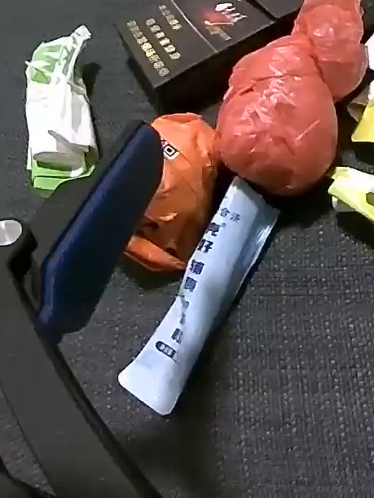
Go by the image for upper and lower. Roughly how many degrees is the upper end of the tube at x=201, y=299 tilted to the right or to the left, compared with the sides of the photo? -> To the right by 27°.
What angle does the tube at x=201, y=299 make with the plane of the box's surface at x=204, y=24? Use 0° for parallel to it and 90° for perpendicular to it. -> 0°.
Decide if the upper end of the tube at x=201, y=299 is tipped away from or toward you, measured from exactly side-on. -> Away from me.
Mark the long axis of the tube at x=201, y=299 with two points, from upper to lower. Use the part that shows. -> x=259, y=188 and x=146, y=407
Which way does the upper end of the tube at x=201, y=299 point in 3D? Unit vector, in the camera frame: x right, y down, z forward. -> [0.48, -0.85, 0.22]
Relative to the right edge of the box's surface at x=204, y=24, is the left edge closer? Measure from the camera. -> No.
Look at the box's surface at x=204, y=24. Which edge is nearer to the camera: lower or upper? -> The lower edge.
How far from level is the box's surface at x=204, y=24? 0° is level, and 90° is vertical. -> 1°.
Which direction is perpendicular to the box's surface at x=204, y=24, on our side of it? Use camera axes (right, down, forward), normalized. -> [-0.32, -0.39, -0.86]
